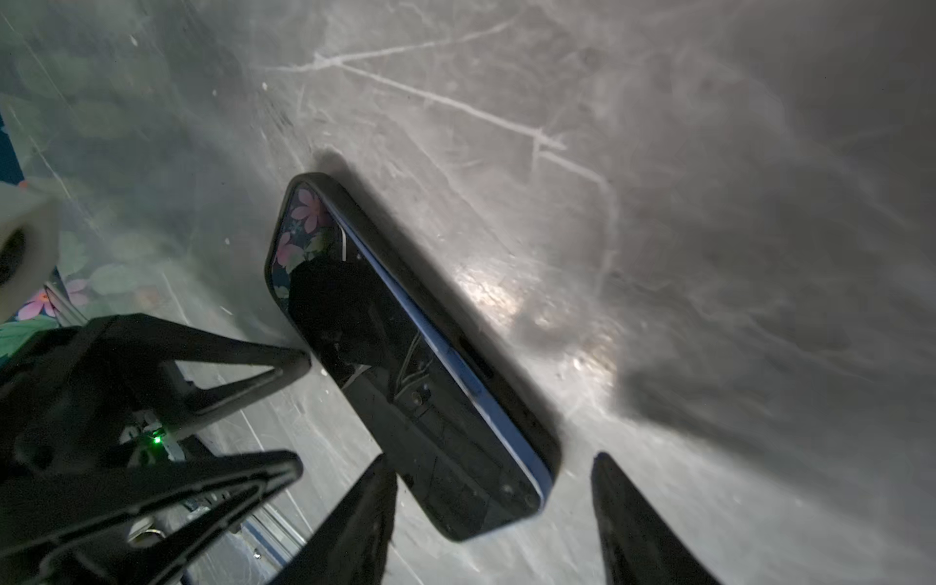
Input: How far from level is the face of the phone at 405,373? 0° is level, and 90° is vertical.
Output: 3°.
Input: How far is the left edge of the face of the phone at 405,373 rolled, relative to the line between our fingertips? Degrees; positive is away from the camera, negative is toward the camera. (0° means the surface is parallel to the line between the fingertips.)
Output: 30
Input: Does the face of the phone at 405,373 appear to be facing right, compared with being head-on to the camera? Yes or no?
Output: No.
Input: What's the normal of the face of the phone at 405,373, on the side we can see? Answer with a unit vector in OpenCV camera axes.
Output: (-0.53, 0.30, -0.79)
